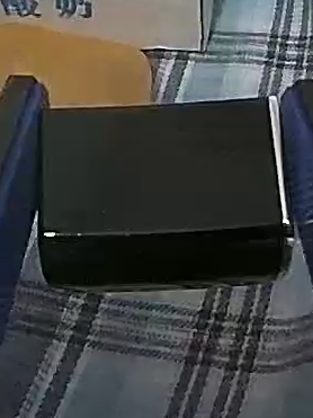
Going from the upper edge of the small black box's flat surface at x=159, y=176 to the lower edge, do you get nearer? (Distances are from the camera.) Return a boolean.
true
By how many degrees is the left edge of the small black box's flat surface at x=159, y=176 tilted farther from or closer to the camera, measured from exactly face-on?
1 deg closer
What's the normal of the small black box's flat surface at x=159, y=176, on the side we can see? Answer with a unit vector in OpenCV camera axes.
[0.02, -0.30, -0.95]
